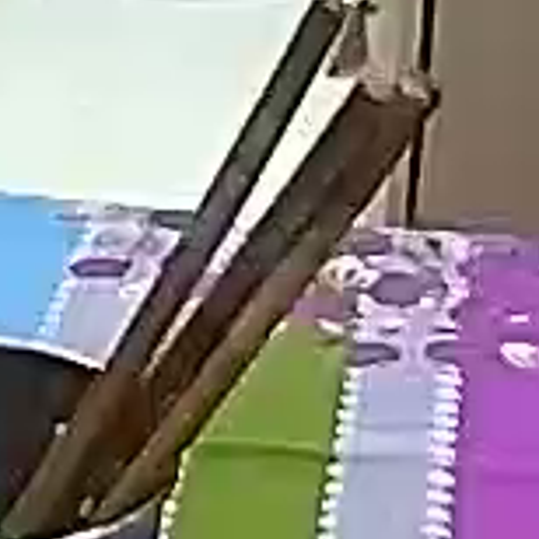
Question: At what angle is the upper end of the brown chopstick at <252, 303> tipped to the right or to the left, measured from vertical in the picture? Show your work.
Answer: Ends: upper <405, 75>; lower <90, 525>
Result: To the right by 35°.

